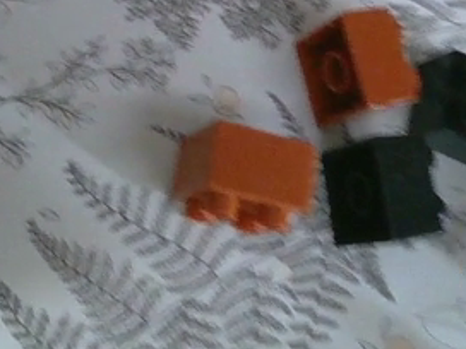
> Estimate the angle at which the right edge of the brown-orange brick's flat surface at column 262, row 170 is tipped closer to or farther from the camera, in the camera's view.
25° farther from the camera
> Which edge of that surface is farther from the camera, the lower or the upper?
the upper edge
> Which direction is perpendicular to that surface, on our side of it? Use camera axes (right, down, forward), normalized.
x=0.37, y=-0.13, z=-0.92
